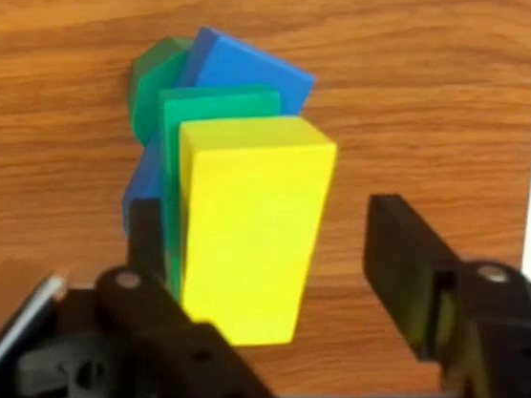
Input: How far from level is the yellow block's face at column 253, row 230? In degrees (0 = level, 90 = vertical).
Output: 15°.
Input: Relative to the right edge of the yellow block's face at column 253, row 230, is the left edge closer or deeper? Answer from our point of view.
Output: Closer.
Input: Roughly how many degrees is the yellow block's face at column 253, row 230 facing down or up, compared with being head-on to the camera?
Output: 38° down.
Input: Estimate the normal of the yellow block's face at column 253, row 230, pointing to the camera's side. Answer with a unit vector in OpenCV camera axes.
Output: (0.18, 0.57, -0.81)
